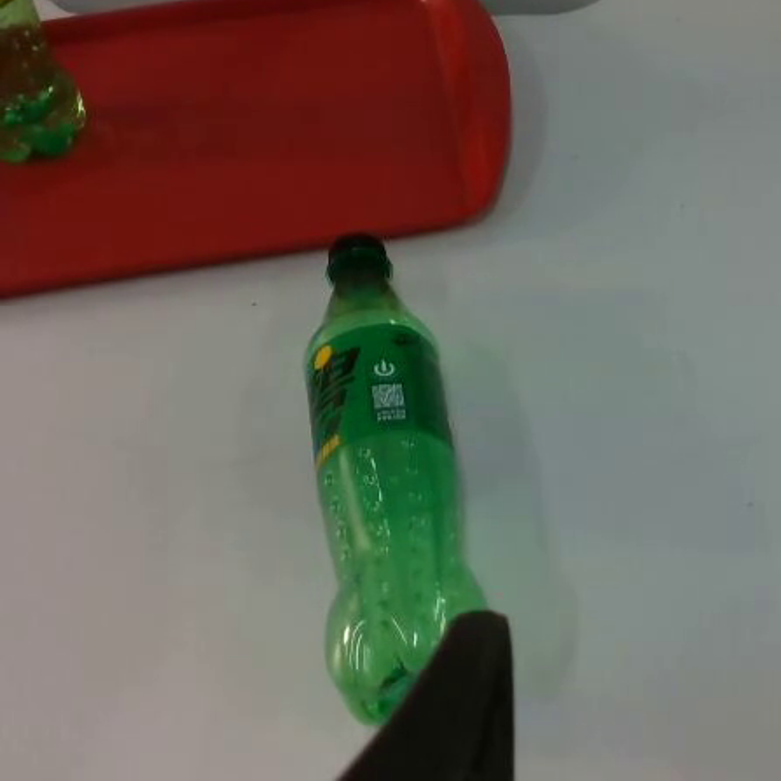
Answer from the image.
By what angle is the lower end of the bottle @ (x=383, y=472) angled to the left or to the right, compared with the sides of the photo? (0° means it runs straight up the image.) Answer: 6° right
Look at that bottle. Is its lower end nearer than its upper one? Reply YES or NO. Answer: YES
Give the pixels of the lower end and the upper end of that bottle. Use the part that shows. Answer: (x=409, y=718) and (x=357, y=234)
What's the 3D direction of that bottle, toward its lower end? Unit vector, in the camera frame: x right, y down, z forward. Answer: (0.09, 0.79, -0.60)
